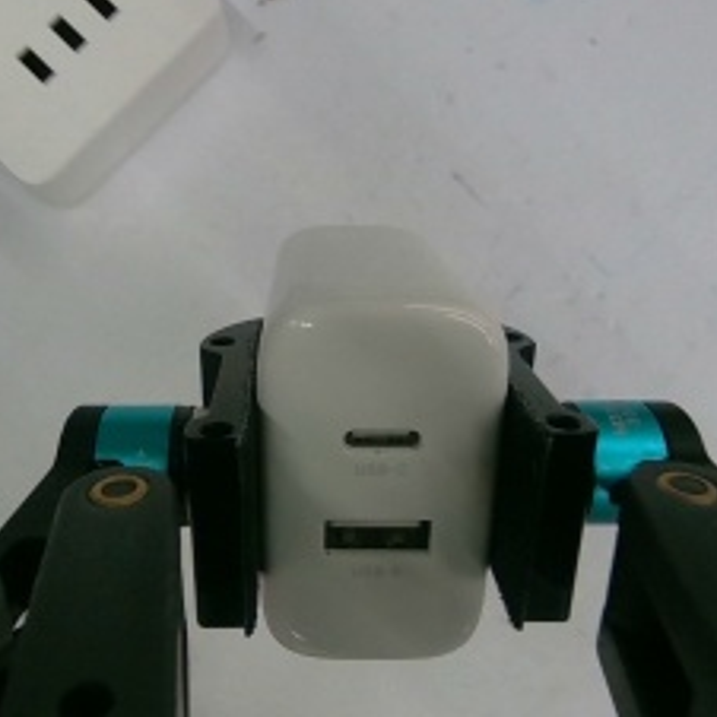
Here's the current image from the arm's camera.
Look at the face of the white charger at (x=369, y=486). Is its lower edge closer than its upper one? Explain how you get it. Normal (right, down, forward): x=0.10, y=0.32, z=-0.94
Result: Nope.
